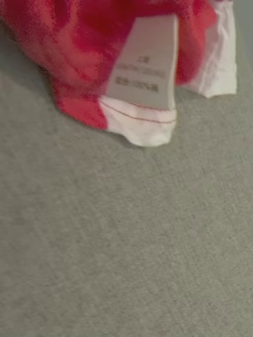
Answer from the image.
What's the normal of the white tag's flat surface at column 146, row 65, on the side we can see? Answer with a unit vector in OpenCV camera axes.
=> [-0.72, -0.16, -0.68]
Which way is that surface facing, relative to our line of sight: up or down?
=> up
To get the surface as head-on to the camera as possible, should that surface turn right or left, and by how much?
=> turn it 45° right
